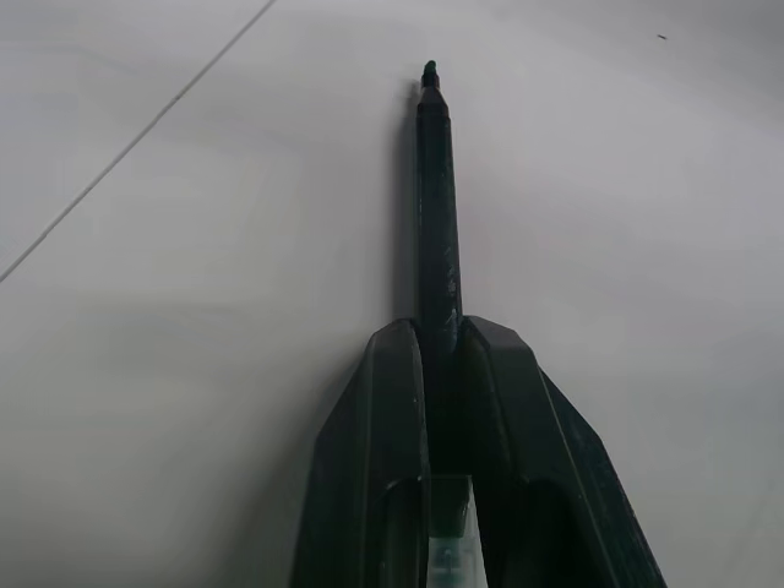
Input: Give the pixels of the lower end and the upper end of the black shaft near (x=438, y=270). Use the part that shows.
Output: (x=444, y=471) and (x=431, y=61)
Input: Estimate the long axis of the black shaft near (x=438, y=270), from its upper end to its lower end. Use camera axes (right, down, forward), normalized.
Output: [-0.02, 0.90, -0.44]
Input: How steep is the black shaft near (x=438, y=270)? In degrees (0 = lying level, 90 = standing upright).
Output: 1°
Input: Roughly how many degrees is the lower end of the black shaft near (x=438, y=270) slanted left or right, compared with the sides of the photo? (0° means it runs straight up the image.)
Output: right by 2°
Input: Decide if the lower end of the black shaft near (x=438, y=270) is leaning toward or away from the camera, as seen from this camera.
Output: toward
